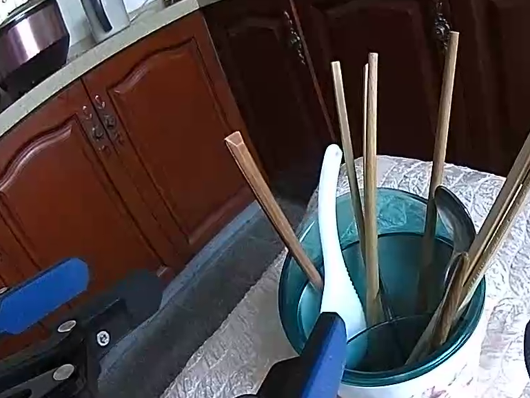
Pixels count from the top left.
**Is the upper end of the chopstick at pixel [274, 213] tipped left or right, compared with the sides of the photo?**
left

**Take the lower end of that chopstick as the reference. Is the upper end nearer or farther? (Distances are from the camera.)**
nearer

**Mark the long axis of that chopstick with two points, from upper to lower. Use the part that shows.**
[231, 134] and [321, 290]

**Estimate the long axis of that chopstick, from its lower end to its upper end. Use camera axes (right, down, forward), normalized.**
[-0.49, -0.84, -0.24]

